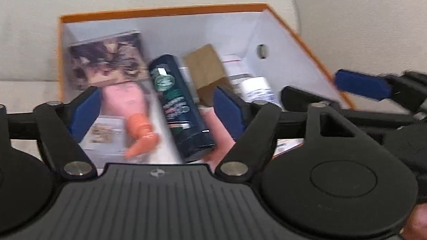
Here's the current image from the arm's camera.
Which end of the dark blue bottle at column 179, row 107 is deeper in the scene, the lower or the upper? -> the upper end
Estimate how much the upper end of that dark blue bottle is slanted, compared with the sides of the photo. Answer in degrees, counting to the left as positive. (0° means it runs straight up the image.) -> 23
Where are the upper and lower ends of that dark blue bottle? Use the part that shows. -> column 157, row 57 and column 201, row 158
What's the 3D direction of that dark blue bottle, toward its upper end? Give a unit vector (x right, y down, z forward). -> x=-0.42, y=-0.83, z=0.37
